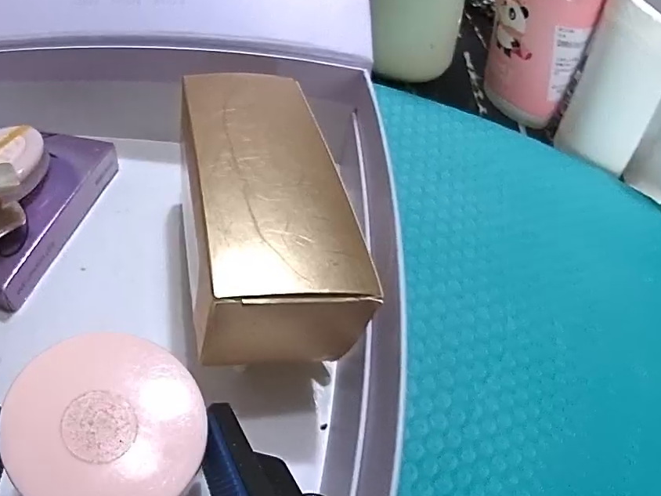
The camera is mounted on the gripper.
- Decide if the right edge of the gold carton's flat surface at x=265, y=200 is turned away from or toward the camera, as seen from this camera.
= Away from the camera
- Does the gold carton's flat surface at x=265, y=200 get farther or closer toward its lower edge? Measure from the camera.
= Closer
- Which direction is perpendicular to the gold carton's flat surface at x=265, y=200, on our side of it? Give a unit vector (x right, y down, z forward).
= [0.25, -0.63, -0.73]
